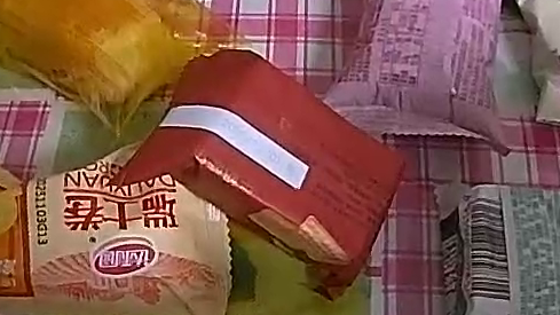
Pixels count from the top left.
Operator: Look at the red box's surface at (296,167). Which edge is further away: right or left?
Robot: Right.
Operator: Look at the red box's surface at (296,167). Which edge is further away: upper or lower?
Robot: Upper.
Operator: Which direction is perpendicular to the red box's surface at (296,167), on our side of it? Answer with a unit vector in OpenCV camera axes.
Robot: (0.47, -0.22, -0.85)
